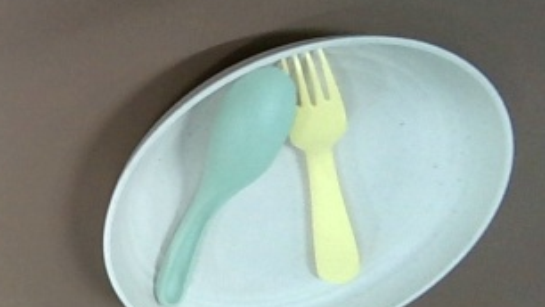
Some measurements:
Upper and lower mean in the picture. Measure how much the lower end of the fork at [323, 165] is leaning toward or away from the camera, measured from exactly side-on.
49° away from the camera
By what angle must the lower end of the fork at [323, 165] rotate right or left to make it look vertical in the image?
turn it 6° left
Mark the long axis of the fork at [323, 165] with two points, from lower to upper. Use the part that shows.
[334, 282] and [311, 51]
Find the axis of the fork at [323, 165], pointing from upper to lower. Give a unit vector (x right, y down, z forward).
(0.10, 0.69, 0.72)
